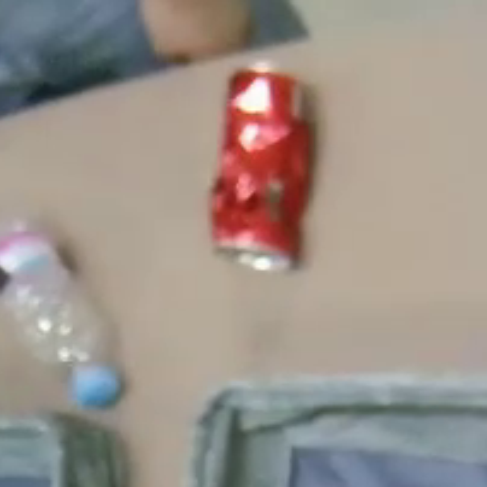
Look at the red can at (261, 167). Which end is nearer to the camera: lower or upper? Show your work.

Ends: upper (271, 67); lower (247, 266)
Axis, lower to upper (right, down, forward): x=0.19, y=-0.97, z=0.17
Result: lower

